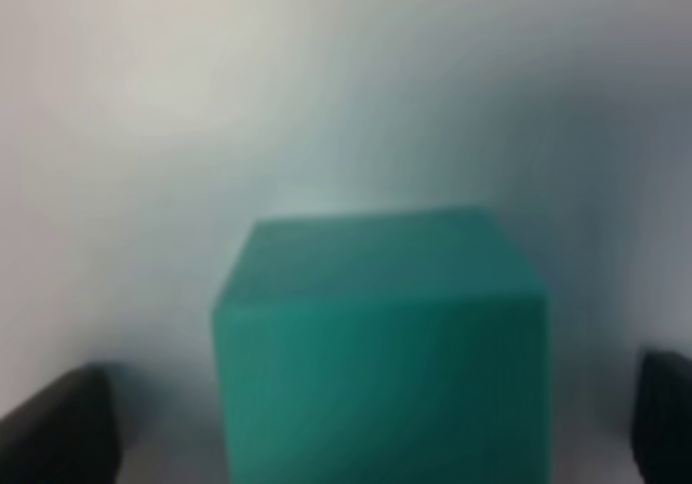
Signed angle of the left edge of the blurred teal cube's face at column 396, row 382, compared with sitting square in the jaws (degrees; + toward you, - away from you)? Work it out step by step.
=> Normal (right, down, forward): [0.06, 0.21, -0.98]
Line between the fingertips: [1.00, -0.01, 0.00]
Result: 3
